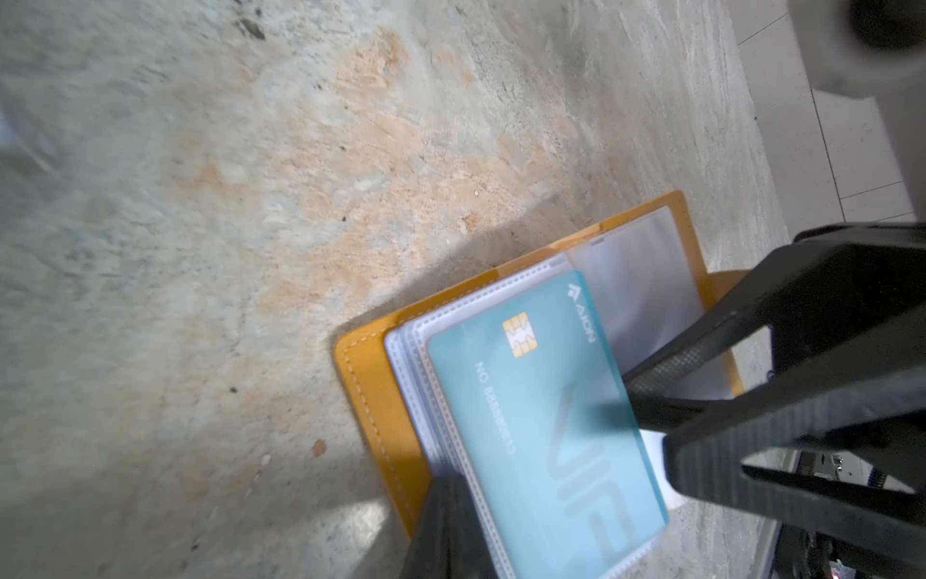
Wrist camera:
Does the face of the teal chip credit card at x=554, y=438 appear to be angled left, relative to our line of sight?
No.
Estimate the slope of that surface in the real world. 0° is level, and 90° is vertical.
18 deg.
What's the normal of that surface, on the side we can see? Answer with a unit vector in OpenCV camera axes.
[0.33, -0.10, -0.94]
